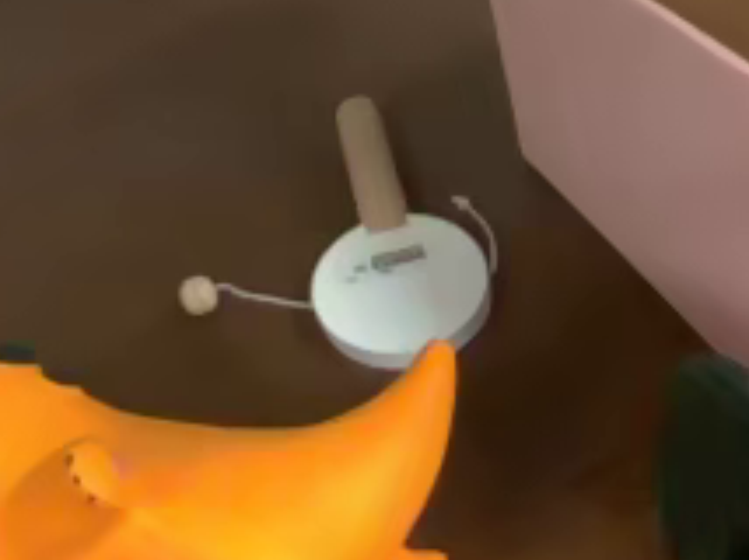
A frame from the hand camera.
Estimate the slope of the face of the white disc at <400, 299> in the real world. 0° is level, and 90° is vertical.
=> 4°
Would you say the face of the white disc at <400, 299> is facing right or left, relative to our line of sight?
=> left
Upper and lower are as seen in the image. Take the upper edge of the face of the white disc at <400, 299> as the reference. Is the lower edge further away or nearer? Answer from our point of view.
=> nearer
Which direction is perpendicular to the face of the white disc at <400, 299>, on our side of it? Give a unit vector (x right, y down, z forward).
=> (-0.25, -0.65, -0.72)
